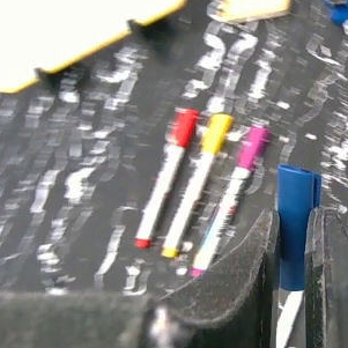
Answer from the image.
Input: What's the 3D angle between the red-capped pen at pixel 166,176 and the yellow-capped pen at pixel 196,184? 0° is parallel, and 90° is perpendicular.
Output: 2 deg
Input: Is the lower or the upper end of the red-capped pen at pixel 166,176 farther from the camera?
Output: the upper end
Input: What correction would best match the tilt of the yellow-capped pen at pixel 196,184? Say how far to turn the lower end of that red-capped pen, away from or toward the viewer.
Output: turn it 1 deg away from the viewer
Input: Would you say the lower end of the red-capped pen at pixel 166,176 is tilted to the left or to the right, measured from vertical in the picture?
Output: to the left
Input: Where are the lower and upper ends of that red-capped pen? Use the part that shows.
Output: 139,247 and 192,109
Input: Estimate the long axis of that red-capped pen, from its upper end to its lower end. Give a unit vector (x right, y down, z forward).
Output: [-0.33, 0.92, -0.20]
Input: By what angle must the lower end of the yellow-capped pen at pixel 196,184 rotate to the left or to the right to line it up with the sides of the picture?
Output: turn it 22 deg to the right
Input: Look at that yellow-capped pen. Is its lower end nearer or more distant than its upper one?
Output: nearer
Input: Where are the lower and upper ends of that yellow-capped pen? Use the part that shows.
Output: 167,257 and 224,113
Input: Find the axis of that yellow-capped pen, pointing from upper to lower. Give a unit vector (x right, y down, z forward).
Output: [-0.36, 0.91, -0.19]
